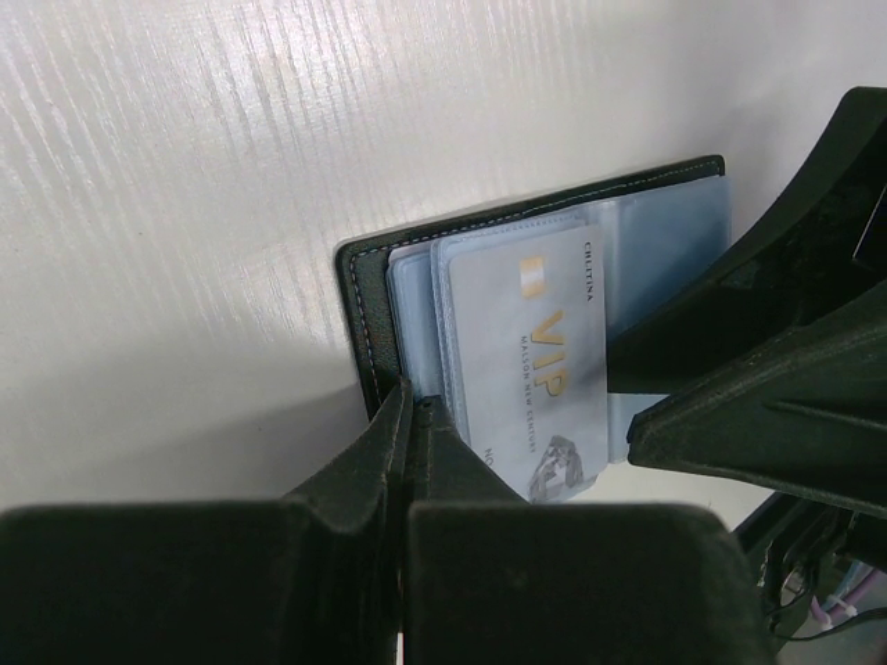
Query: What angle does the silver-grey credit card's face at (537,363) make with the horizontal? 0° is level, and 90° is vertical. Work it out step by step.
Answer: Normal (right, down, forward): [0.52, 0.17, -0.84]
Up: [0.54, 0.23, -0.81]
Result: 4 degrees
